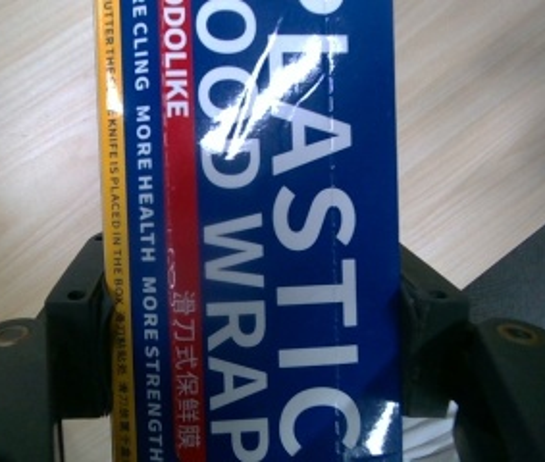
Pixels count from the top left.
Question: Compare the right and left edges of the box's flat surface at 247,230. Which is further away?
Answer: right

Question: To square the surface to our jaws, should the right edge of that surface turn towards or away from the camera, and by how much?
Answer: turn it 2° towards the camera

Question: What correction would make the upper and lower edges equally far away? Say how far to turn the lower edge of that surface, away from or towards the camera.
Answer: turn it 1° towards the camera

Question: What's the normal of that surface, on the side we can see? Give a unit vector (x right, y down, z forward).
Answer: x=0.20, y=0.02, z=-0.98

